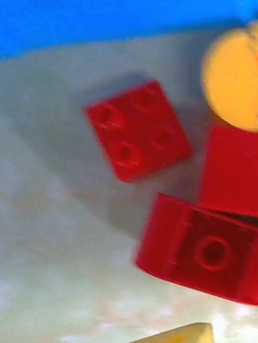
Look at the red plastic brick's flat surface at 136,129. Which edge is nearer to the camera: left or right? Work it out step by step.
Normal (right, down, forward): x=-0.18, y=-0.07, z=-0.98
Result: The right edge.
